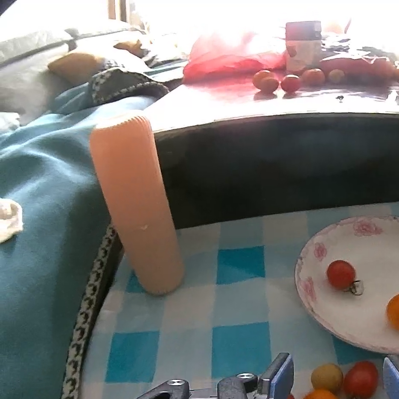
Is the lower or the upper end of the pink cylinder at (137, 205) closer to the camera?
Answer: Upper.
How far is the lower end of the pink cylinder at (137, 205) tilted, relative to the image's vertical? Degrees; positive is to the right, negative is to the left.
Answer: 16
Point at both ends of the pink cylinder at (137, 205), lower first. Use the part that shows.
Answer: (168, 292) and (116, 116)
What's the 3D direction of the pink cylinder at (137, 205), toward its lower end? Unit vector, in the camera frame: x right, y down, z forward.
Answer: x=0.19, y=0.87, z=0.46
